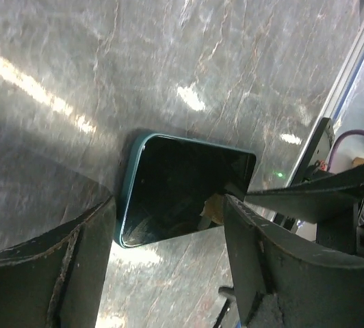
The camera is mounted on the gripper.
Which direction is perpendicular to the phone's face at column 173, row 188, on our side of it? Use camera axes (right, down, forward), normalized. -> (0.71, 0.30, -0.63)
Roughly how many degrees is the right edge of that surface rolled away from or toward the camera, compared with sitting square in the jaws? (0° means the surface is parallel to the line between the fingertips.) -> away from the camera by 43 deg
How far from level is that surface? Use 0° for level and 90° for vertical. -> 1 deg
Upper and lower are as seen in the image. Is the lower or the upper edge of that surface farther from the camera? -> the lower edge
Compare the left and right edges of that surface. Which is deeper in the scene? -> the right edge
